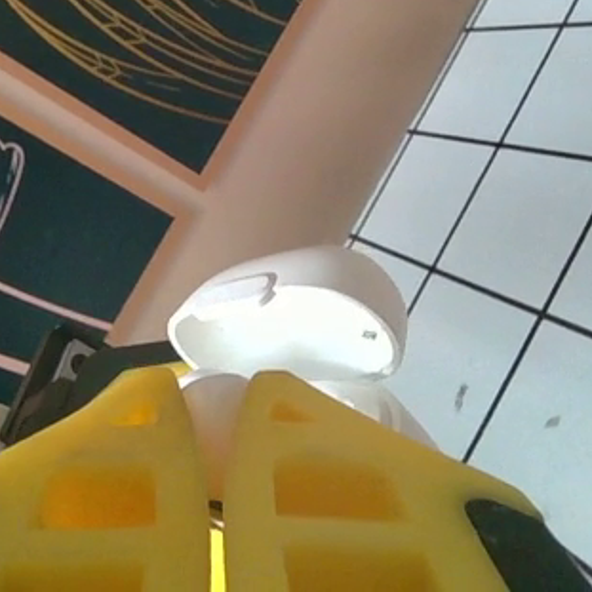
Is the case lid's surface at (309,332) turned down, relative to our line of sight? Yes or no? yes
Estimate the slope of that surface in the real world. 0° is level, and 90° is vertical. 71 deg
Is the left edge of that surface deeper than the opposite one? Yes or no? yes
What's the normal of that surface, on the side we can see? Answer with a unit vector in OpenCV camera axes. (-0.40, 0.71, -0.58)
